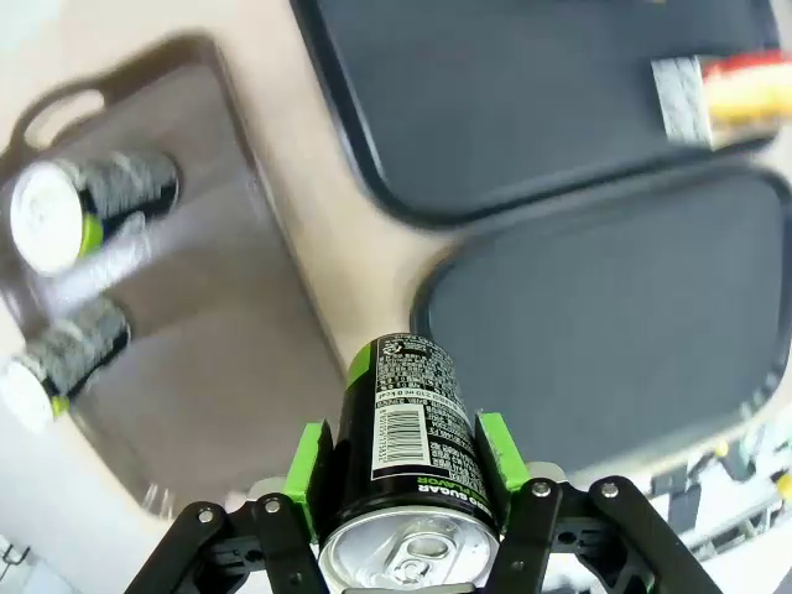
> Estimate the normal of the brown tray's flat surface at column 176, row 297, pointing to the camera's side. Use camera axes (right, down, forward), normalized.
(-0.01, 0.41, -0.91)
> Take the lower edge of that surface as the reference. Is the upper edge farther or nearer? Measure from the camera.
nearer
